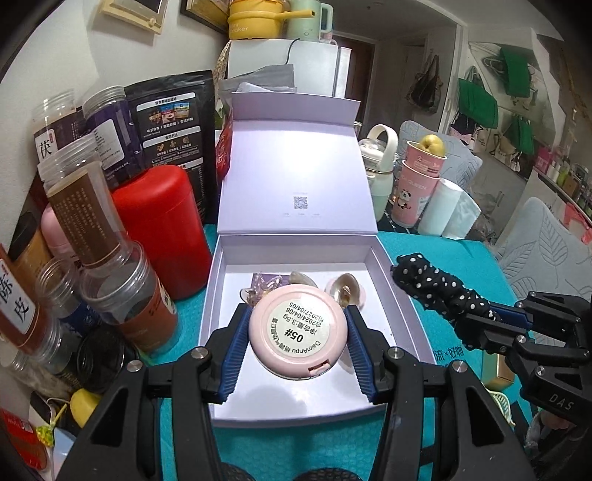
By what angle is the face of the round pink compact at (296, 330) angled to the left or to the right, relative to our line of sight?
right by 3 deg
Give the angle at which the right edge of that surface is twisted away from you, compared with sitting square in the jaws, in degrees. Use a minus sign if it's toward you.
1
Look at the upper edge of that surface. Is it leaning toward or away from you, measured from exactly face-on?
away
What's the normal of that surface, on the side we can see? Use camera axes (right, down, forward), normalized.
[0.04, -0.64, -0.77]
